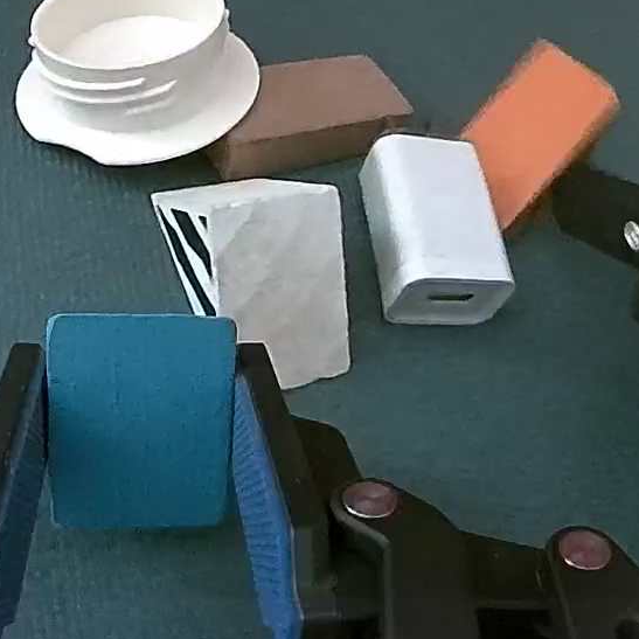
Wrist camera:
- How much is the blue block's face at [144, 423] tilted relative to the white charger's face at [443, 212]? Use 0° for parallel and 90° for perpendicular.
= 43°
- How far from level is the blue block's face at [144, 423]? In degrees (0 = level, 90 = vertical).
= 47°
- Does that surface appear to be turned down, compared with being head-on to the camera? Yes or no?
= Yes
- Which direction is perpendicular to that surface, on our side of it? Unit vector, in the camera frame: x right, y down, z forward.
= (0.29, 0.27, -0.92)
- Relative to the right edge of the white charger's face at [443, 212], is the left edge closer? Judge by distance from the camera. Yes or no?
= Yes
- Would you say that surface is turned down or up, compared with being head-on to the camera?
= Up
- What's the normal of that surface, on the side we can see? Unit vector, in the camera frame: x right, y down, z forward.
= (0.22, -0.47, -0.86)
